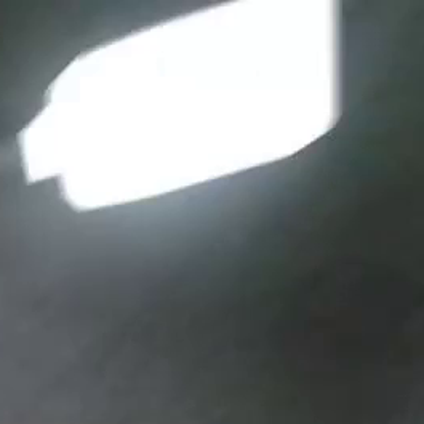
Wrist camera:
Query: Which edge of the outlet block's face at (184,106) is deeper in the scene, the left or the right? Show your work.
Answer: Normal (right, down, forward): (0.29, 0.13, -0.95)
Result: The right edge
